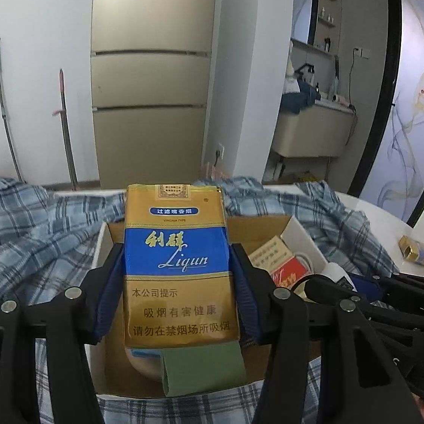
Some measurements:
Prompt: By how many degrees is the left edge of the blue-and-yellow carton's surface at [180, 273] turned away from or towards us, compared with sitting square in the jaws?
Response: 3 degrees towards

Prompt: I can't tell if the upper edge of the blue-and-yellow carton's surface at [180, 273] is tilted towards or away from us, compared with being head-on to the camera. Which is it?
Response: away

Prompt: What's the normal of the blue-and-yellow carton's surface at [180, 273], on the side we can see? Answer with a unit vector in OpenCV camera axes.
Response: x=0.19, y=-0.44, z=-0.88

